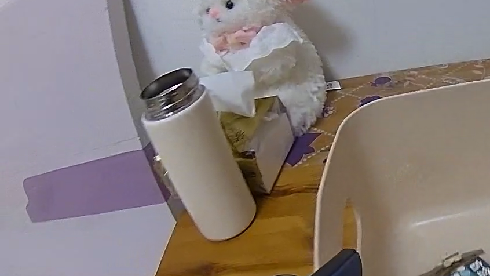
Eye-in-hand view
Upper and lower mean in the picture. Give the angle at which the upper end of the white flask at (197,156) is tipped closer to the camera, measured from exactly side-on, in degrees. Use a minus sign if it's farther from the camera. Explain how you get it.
Ends: upper (164,74); lower (236,234)
Axis, lower to upper (right, down, forward): x=-0.33, y=-0.82, z=-0.47
Result: 28
